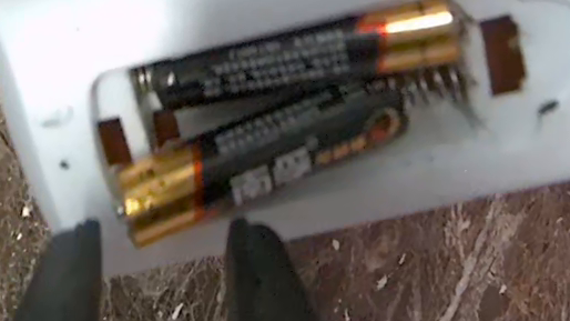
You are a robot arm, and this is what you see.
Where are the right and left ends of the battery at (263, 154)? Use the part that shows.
(406, 95) and (121, 212)
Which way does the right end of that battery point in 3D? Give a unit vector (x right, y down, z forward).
(0.93, -0.36, 0.09)
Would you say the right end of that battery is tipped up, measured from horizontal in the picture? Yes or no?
Yes
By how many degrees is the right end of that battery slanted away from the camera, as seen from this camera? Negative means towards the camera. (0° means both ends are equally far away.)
4
